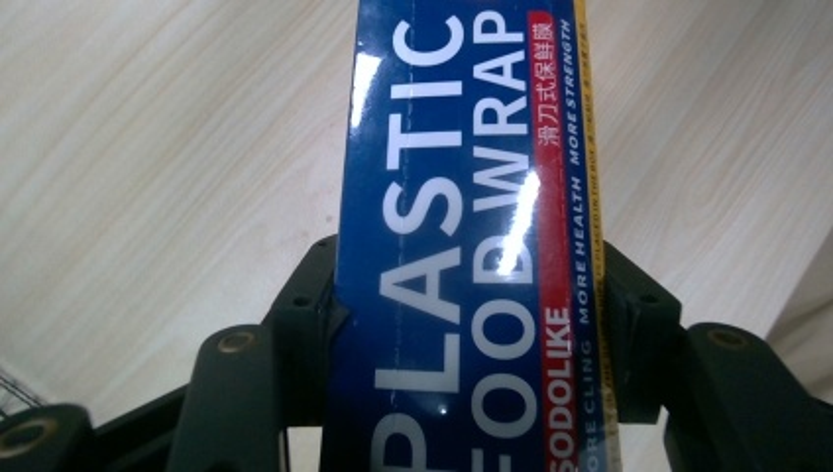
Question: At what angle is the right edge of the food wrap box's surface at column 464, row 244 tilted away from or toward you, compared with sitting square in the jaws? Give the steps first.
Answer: Normal (right, down, forward): (-0.09, -0.25, -0.96)
Line between the fingertips: (1.00, 0.00, 0.00)
Result: toward me by 5°

